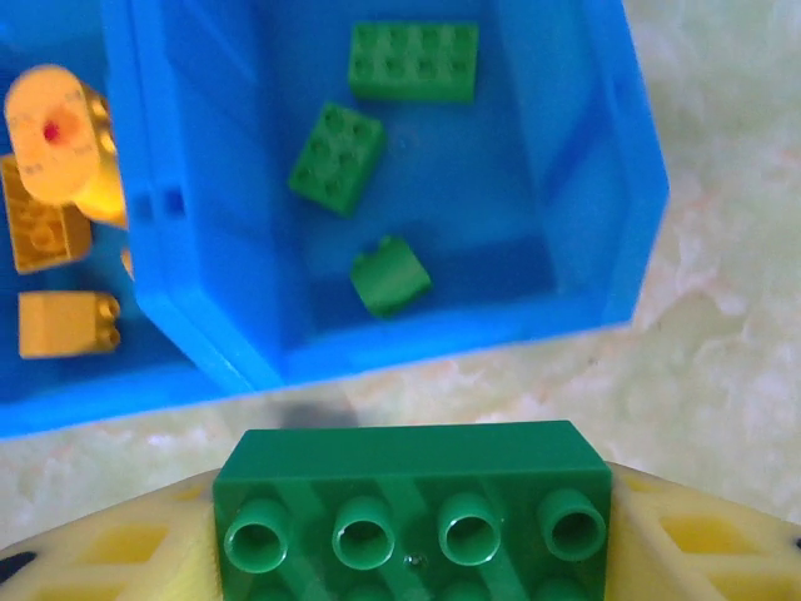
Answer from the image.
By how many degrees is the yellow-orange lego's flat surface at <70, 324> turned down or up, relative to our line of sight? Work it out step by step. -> Normal (right, down, forward): [0.65, -0.08, -0.76]
Result: 2° up.
